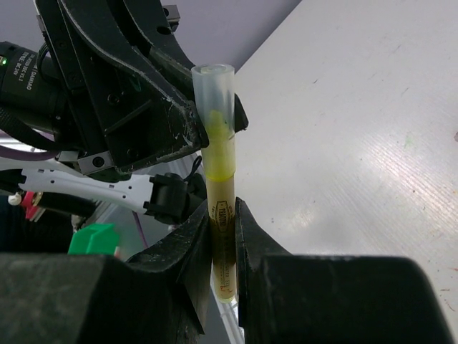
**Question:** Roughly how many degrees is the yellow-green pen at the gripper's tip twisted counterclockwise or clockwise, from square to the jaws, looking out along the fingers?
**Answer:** 1 degree counterclockwise

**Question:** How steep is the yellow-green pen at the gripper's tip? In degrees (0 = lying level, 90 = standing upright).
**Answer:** 40 degrees

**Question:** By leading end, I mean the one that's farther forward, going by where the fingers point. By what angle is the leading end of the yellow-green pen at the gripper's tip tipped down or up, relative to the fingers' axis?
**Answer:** 69 degrees up

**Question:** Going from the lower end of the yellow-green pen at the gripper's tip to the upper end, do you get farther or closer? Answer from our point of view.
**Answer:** closer

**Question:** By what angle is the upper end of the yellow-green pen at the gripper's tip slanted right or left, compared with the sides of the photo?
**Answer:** 3 degrees left

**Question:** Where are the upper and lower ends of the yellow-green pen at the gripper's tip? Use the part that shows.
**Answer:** (214,64) and (226,302)

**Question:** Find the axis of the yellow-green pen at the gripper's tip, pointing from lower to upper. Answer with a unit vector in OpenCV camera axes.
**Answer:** (-0.03, -0.87, -0.49)

